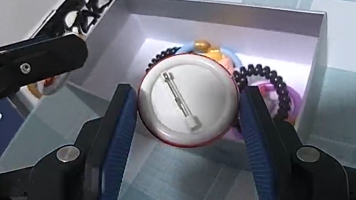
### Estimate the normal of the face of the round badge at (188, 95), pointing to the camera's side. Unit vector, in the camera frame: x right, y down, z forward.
[-0.06, -0.03, -1.00]

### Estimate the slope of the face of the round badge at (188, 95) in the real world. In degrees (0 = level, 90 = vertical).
33 degrees

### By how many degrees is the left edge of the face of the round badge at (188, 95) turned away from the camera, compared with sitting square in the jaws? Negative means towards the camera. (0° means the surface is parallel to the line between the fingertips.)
2

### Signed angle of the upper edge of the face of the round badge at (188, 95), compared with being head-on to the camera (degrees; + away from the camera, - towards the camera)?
3

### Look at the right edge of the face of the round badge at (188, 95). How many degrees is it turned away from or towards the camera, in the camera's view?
2 degrees towards the camera

